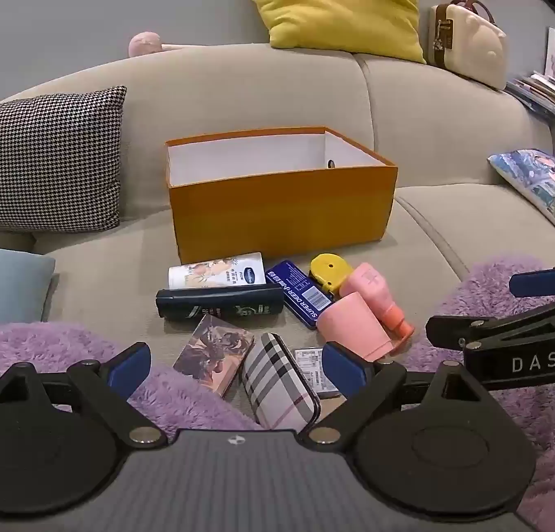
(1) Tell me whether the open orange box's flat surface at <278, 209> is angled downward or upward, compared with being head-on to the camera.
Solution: down
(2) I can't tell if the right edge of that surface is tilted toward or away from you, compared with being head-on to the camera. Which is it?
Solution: away
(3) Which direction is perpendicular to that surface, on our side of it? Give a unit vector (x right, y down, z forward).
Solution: x=0.30, y=0.65, z=-0.70
